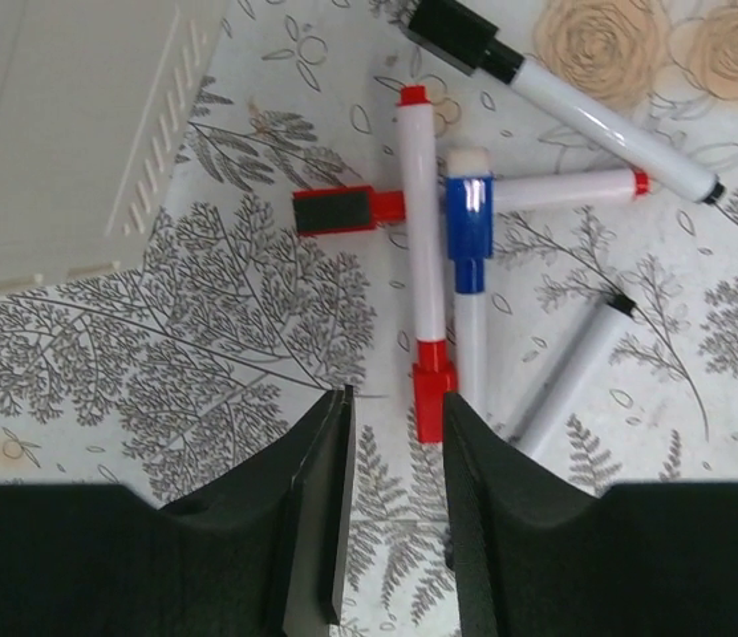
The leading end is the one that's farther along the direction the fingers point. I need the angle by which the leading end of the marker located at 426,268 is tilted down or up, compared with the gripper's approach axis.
up by 55°
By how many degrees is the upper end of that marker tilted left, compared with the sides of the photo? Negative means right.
4
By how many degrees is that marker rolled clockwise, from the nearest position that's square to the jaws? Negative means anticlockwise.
-6
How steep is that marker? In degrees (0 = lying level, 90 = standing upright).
4°
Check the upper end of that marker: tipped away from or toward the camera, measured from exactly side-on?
toward
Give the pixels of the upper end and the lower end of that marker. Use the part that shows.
412,86 and 438,442
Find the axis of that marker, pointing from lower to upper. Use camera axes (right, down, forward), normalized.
(-0.10, -0.97, -0.24)
